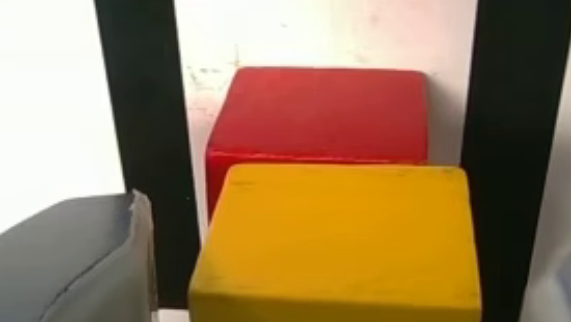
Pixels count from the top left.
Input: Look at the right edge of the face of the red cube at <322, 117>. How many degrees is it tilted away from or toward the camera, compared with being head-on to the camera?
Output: away from the camera by 3°
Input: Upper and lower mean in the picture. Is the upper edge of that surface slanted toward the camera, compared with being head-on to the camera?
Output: no
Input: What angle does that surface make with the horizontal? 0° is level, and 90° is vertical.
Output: 90°
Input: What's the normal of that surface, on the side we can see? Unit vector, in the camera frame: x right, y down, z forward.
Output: [0.00, -0.87, -0.49]
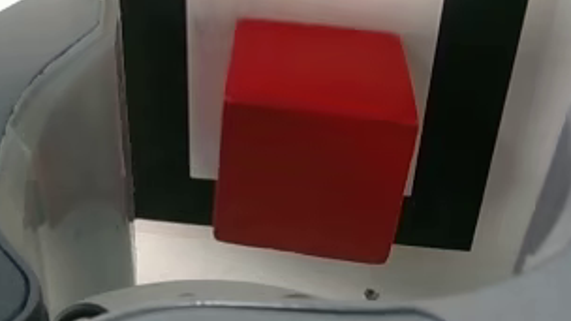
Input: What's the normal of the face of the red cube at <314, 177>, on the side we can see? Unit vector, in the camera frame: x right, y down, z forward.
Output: [-0.04, 0.57, -0.82]
